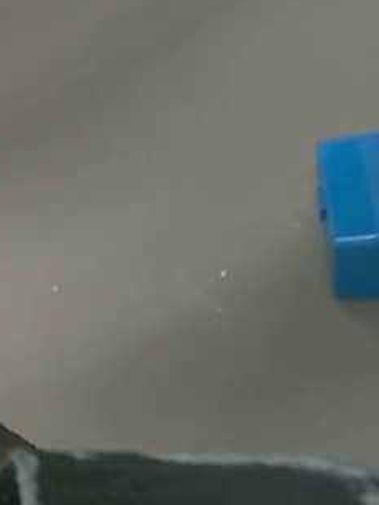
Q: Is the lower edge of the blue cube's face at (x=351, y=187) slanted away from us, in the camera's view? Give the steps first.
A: Normal (right, down, forward): [-0.14, -0.47, -0.87]
Result: Nope
